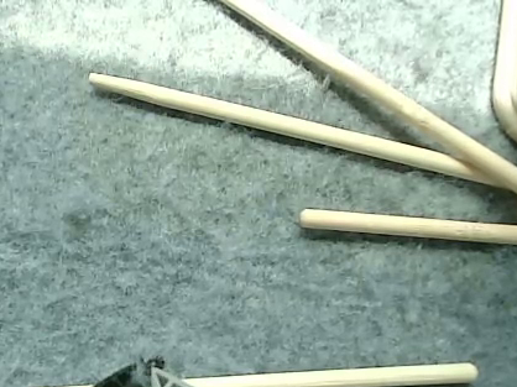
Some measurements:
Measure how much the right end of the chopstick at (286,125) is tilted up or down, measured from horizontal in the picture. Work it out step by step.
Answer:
Ends: right (503,177); left (89,78)
Result: 14 deg down
